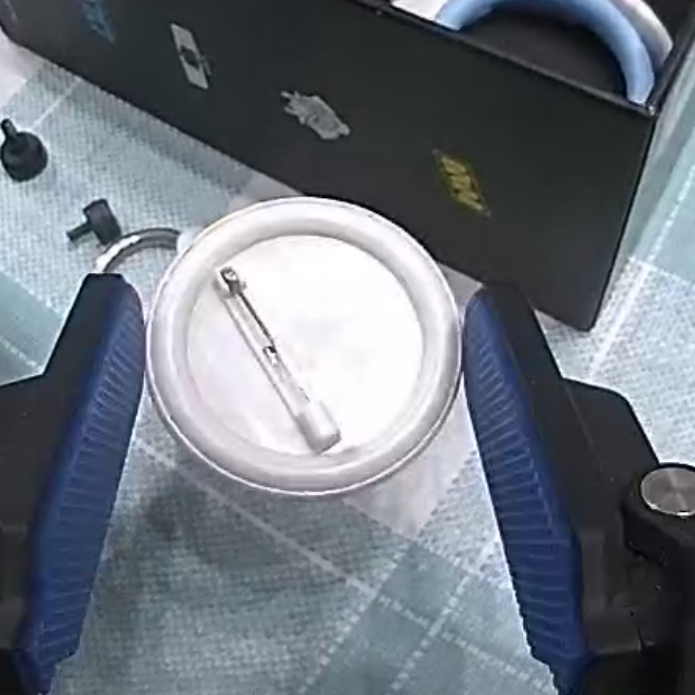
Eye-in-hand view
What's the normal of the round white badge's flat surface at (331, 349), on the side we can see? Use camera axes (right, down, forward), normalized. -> [0.04, -0.26, -0.97]
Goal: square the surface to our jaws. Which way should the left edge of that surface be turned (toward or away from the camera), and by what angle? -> 0 degrees
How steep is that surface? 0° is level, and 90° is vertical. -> 11 degrees
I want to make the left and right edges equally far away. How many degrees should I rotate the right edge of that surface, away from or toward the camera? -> turn it toward the camera by 2 degrees
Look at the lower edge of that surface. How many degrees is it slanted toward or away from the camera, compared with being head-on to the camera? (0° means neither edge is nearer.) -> toward the camera by 15 degrees
